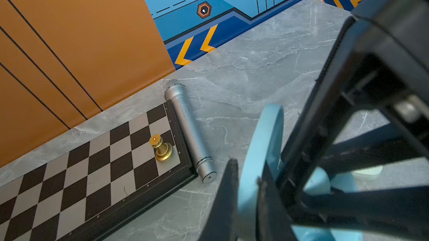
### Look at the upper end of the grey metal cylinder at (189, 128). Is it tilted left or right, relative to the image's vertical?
left

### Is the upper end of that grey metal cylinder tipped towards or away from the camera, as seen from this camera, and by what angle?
away by 38°

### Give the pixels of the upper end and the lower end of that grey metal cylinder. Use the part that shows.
(170, 79) and (210, 182)

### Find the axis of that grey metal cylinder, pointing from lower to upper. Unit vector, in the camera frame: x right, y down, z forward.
[-0.41, -0.72, 0.56]

